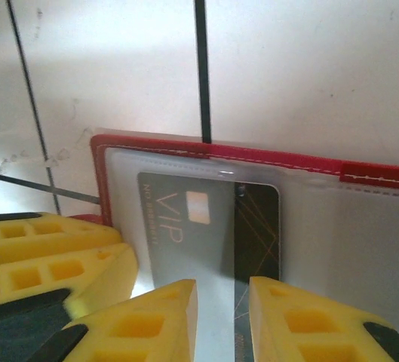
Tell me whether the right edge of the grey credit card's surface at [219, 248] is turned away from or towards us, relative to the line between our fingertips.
towards
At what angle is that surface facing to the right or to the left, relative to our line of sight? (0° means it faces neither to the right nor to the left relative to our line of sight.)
left by 31 deg
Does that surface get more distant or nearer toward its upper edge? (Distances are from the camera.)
nearer
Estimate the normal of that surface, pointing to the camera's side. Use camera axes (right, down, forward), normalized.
x=-0.52, y=0.25, z=-0.82
